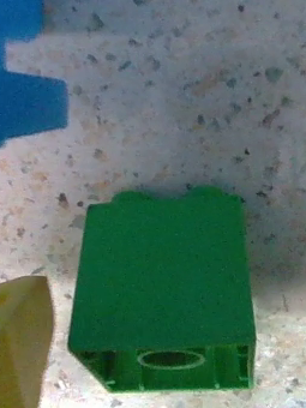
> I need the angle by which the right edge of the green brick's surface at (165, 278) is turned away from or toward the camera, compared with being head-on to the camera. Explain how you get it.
Normal (right, down, forward): x=-0.14, y=-0.58, z=-0.80
Result: 8 degrees toward.
